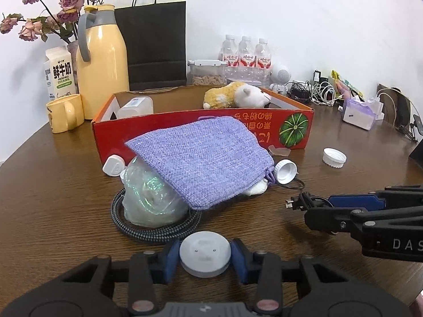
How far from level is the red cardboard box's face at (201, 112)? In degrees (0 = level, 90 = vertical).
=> 87 degrees
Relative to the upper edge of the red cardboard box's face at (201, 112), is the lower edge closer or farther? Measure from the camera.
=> farther
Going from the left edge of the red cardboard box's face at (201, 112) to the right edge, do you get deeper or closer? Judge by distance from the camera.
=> deeper
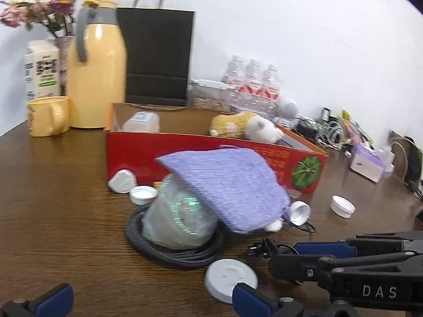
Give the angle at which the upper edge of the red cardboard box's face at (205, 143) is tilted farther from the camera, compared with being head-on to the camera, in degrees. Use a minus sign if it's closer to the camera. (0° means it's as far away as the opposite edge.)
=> -22
